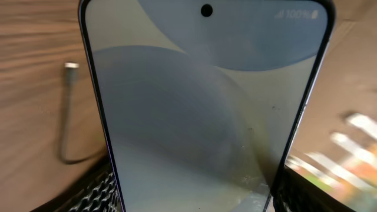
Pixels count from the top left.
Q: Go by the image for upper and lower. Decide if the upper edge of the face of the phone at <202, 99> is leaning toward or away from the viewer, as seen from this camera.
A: toward
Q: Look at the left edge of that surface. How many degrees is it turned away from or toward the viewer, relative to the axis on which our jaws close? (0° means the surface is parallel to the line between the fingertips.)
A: 3 deg away
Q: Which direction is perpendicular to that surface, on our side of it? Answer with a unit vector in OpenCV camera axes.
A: x=-0.06, y=0.42, z=-0.90
